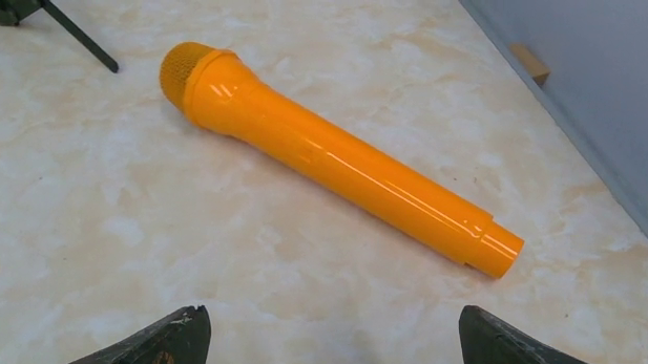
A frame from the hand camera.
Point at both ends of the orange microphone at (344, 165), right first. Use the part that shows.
(512, 265) and (163, 58)
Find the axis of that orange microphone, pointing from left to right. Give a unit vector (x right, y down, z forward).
x=0.83, y=0.49, z=-0.27
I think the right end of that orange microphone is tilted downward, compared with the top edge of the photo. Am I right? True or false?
true
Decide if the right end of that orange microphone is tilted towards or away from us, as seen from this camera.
towards
